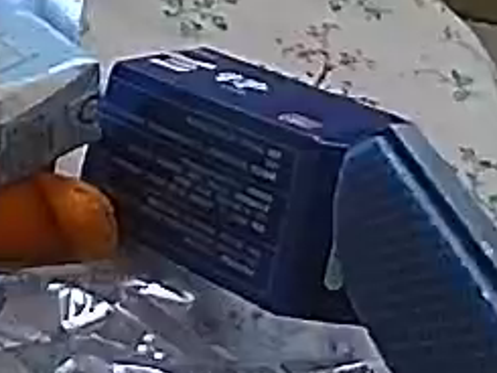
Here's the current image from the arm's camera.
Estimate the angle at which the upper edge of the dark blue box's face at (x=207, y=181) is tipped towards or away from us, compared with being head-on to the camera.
Towards by 2 degrees.
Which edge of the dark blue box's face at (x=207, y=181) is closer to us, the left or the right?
Right.
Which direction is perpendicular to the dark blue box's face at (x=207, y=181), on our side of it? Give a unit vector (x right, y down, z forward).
(-0.73, 0.02, -0.69)
